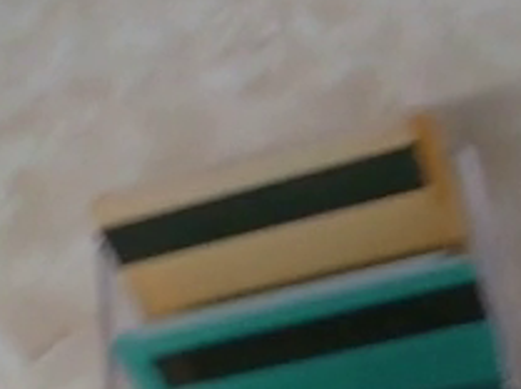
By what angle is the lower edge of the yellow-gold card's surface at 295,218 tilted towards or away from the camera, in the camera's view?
Away by 24 degrees.

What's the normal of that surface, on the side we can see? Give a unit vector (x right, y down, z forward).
x=-0.14, y=0.38, z=-0.92

